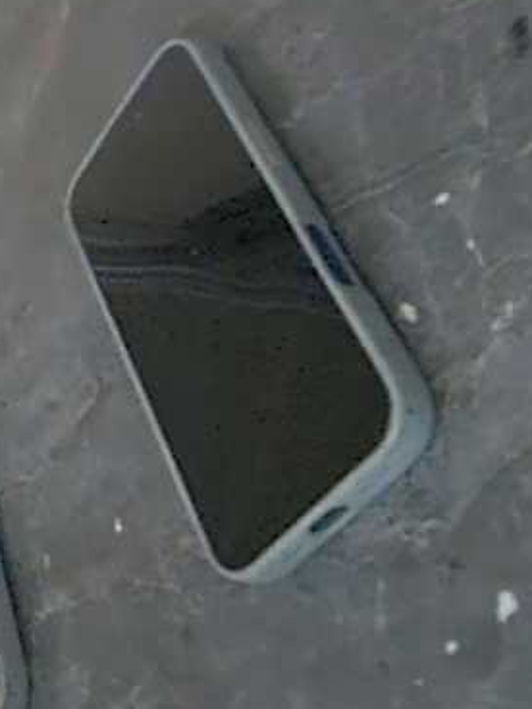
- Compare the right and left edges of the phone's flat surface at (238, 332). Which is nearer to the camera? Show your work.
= Normal (right, down, forward): [-0.76, -0.14, -0.63]
Result: right
